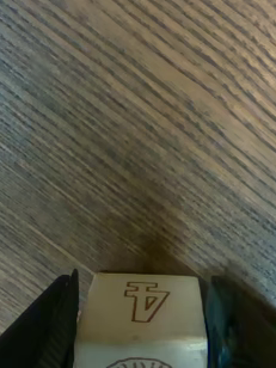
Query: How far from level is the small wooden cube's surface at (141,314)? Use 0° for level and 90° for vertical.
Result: 90°
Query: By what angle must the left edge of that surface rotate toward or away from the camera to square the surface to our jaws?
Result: Turn it toward the camera by 1°
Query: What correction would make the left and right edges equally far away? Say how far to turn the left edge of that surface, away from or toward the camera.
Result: Turn it toward the camera by 1°
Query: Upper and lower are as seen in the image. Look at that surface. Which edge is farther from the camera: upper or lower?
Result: Upper
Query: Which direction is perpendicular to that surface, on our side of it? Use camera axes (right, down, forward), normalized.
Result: x=-0.01, y=-0.96, z=-0.27
